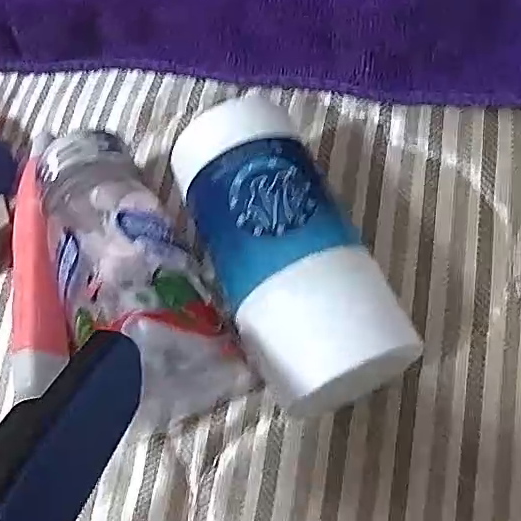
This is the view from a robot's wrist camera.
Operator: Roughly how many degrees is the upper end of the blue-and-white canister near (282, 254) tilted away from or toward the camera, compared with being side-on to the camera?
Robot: Away by 25 deg.
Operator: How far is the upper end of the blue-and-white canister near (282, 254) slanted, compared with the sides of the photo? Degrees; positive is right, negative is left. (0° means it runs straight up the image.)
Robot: -26
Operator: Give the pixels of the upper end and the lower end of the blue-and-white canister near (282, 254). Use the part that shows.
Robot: (214, 106) and (356, 400)
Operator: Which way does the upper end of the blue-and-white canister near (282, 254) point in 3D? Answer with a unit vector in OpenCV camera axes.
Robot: (-0.38, -0.83, 0.40)
